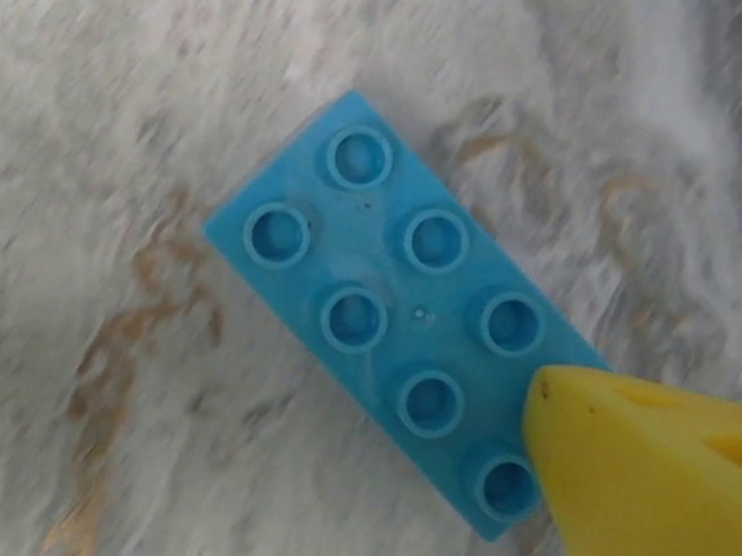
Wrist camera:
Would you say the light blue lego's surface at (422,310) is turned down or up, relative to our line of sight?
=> down
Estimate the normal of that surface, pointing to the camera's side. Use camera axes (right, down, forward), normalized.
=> (0.20, 0.18, -0.96)
